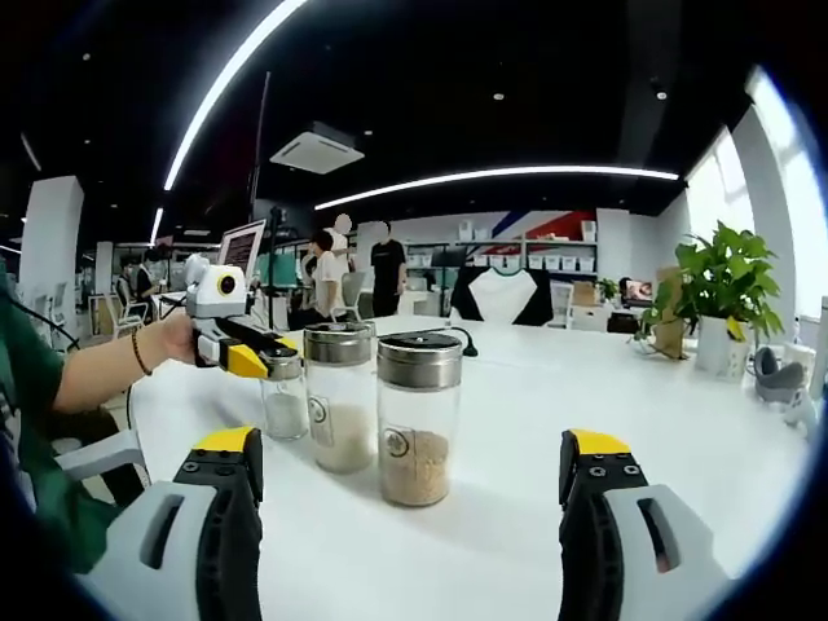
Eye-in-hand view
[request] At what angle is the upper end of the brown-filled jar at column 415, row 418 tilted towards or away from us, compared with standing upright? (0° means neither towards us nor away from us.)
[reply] towards by 1 degree
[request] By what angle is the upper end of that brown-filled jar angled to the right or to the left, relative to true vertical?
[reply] 0 degrees
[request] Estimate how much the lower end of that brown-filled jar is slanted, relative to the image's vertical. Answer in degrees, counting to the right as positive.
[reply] -3
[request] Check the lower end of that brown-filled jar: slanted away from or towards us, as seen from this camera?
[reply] away
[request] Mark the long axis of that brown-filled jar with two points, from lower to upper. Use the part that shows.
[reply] column 411, row 506 and column 419, row 329
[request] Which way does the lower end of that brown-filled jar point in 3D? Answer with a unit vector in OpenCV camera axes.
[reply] x=-0.03, y=0.99, z=0.10
